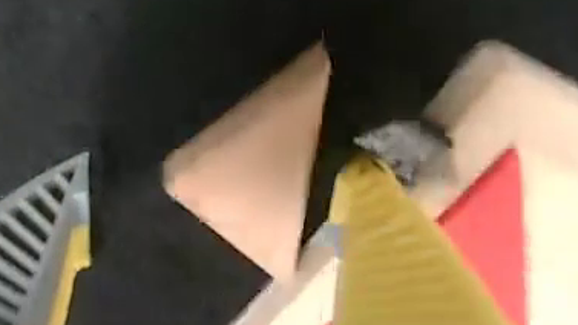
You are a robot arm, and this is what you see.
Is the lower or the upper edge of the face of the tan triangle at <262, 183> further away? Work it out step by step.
Normal (right, down, forward): [0.14, 0.65, -0.74]
Result: Lower.
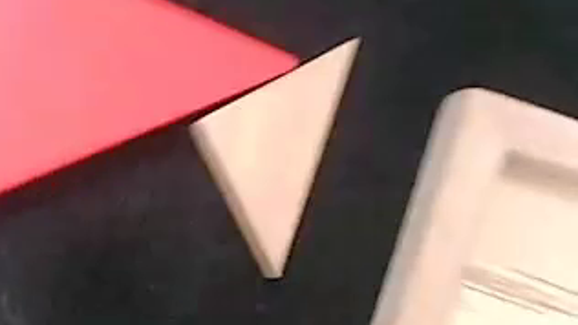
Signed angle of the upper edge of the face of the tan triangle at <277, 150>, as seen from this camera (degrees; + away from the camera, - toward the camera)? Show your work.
Normal (right, down, forward): [0.36, -0.08, -0.93]
Result: 6
